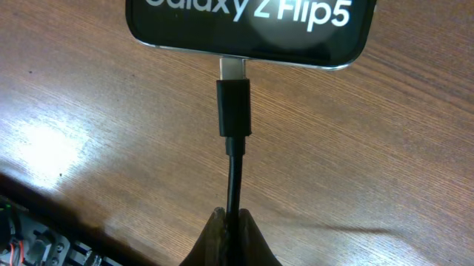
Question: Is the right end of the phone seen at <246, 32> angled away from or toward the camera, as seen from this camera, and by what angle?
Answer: Toward by 11°.

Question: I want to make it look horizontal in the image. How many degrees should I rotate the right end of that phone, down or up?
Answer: Turn it up by 3°.

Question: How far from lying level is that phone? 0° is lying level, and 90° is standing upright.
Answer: 1°.

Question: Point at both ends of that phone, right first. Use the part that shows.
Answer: <367, 40> and <127, 26>

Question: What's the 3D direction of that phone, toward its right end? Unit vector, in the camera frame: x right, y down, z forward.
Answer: (0.98, 0.12, -0.15)

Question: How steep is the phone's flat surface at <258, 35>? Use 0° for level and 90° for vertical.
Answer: 16°.

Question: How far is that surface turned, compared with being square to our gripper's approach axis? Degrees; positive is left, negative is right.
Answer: 11

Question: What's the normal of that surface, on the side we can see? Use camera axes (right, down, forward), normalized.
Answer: (-0.18, 0.27, -0.95)

